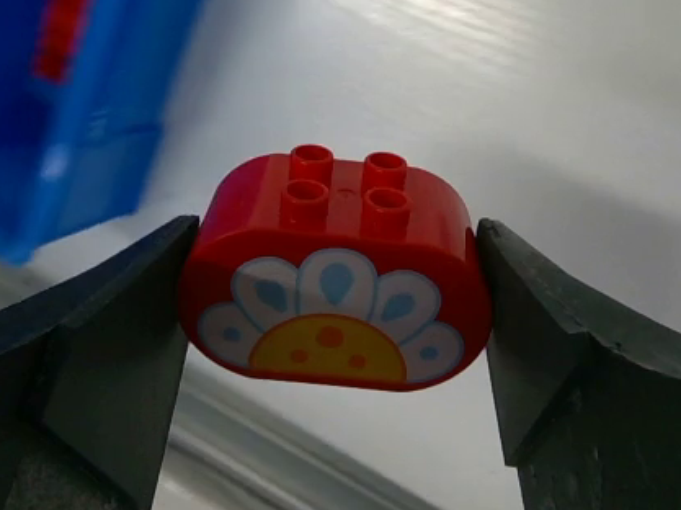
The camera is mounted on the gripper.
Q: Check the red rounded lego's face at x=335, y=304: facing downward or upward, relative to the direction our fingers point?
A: upward
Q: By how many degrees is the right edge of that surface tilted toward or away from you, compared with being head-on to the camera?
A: 3 degrees toward me
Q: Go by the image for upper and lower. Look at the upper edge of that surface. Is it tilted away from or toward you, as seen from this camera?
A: toward me
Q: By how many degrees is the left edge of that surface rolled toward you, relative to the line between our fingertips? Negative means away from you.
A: 0
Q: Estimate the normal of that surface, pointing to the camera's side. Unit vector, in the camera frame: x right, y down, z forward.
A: x=-0.03, y=0.56, z=-0.83
